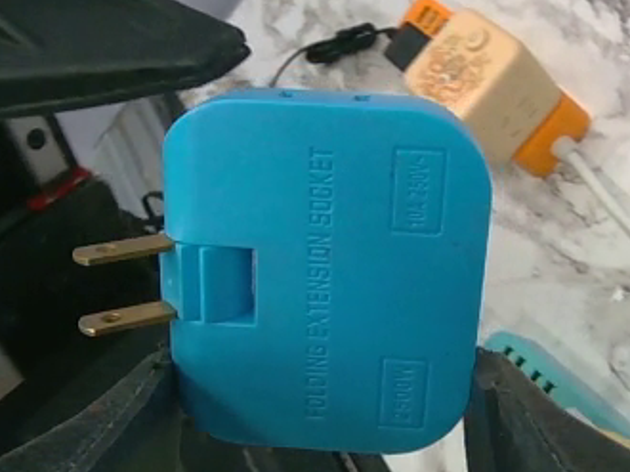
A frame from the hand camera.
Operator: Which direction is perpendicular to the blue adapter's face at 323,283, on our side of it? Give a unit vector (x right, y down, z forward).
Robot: [-0.13, 0.27, -0.95]
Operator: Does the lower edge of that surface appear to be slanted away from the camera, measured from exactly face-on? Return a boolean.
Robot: true
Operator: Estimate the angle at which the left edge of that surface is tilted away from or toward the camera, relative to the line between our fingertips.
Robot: away by 3°
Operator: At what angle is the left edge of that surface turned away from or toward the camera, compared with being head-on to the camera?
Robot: away by 7°
